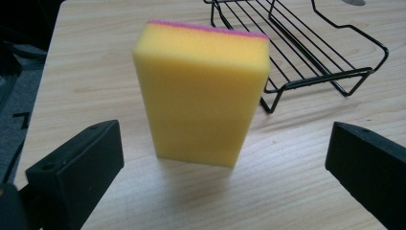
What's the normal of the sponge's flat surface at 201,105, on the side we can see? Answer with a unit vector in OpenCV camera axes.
[-0.13, 0.76, -0.64]
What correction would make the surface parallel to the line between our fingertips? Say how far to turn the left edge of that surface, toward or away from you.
Turn it toward me by 7 degrees.
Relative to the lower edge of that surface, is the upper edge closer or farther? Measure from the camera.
Closer.
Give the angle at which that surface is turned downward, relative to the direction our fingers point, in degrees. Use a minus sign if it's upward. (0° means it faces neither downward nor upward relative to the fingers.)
31
